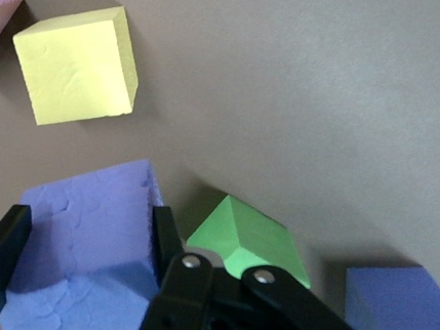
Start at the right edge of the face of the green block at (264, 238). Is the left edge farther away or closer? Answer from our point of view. Closer.
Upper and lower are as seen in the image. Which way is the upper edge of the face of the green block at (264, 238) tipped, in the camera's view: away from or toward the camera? Away from the camera.
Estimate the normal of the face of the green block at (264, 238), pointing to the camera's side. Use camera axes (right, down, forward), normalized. x=0.59, y=-0.71, z=-0.38
